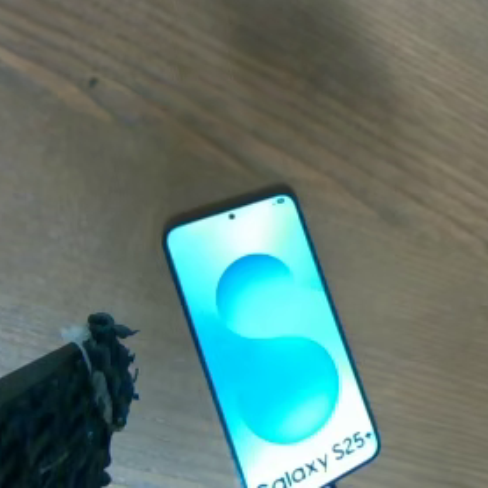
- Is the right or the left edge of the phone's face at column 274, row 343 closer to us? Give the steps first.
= Normal (right, down, forward): [0.16, -0.09, -0.98]
Result: left
